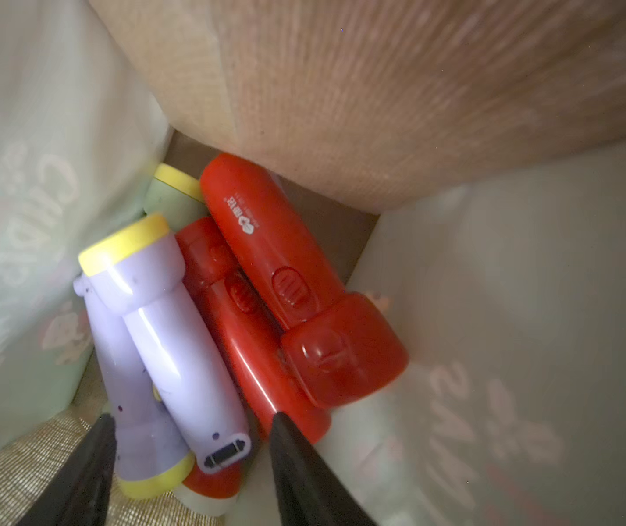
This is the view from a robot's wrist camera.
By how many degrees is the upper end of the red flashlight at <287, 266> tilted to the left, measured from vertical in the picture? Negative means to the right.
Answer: 34
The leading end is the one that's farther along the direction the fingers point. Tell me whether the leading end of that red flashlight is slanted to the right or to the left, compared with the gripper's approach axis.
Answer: left
